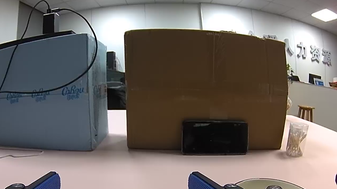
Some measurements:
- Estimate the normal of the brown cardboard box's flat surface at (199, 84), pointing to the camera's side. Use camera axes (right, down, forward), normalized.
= x=0.03, y=0.04, z=-1.00
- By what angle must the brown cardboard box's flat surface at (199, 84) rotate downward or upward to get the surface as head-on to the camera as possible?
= 0°.
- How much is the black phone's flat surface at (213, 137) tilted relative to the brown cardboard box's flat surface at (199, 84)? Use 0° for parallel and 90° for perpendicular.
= 13°.
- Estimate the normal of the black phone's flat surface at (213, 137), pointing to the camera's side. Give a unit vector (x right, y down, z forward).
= x=0.03, y=-0.19, z=-0.98
